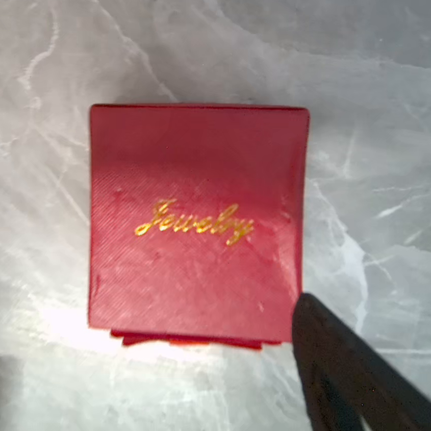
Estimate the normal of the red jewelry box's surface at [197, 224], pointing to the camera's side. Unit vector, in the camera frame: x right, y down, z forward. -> [0.14, 0.28, -0.95]
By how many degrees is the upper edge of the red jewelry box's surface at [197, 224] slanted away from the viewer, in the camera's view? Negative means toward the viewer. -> -18
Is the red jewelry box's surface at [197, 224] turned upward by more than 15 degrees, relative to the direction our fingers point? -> yes
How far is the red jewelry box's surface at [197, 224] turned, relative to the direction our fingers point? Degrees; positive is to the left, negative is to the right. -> 6
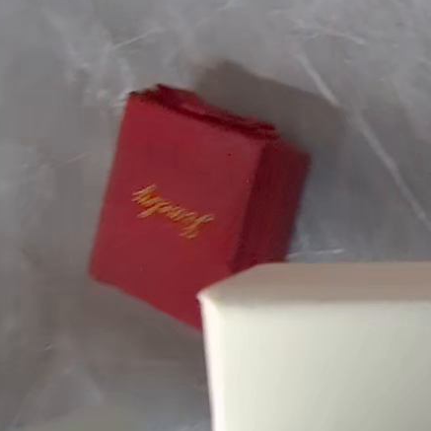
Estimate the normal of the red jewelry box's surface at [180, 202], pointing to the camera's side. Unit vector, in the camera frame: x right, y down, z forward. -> [-0.70, -0.03, -0.71]
